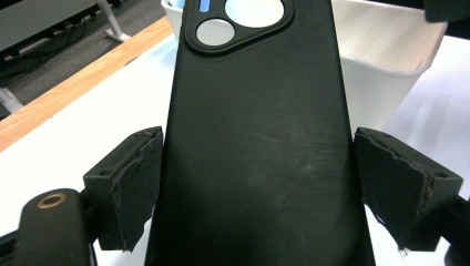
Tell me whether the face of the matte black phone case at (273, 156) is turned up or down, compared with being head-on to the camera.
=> up
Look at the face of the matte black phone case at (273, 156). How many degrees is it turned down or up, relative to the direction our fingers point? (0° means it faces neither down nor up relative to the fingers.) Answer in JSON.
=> {"direction": "up", "degrees": 37}
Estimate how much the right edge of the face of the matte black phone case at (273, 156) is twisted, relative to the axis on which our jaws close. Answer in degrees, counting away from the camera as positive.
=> 2
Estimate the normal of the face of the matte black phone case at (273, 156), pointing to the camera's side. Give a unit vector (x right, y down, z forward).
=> x=0.03, y=-0.33, z=-0.94
